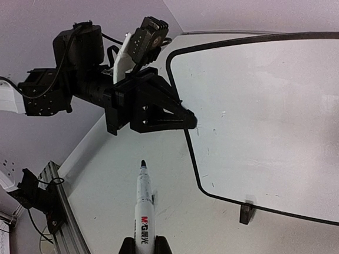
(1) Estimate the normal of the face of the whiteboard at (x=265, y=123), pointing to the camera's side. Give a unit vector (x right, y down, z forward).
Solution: [-0.56, 0.44, -0.70]
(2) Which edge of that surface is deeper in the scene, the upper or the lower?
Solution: Lower.
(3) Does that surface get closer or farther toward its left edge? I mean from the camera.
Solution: Farther.
